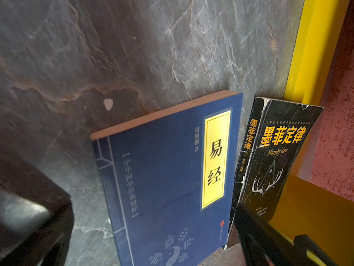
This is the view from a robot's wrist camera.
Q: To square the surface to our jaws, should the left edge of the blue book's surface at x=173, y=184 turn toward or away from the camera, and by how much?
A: Turn it away from the camera by 31°.
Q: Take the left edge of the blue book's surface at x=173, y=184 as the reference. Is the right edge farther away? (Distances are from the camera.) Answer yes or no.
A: Yes.
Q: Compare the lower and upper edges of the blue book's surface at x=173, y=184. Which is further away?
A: Lower.
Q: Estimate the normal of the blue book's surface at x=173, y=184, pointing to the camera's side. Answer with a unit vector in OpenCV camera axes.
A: x=0.63, y=0.34, z=-0.70
